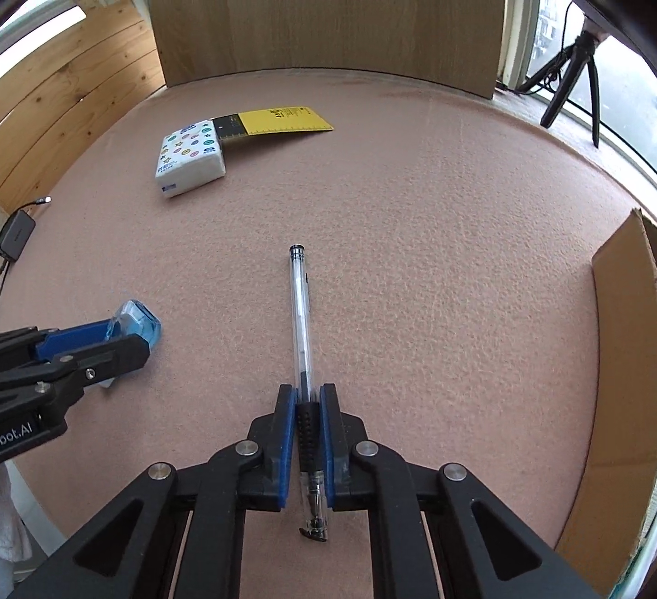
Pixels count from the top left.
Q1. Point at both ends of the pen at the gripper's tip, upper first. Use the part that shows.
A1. (296,245) and (316,542)

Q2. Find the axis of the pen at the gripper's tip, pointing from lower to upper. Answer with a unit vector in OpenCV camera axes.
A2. (-0.10, -0.89, 0.44)

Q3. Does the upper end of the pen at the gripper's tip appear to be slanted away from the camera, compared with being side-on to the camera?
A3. yep

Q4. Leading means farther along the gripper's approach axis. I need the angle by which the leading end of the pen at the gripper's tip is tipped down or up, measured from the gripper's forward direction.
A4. up by 52 deg

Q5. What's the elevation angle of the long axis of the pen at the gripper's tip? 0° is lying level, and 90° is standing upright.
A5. 1 deg

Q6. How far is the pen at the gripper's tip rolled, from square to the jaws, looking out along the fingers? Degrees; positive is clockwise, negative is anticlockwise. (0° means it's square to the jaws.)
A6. -5

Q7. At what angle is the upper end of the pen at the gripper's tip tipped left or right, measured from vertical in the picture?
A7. left by 4 deg

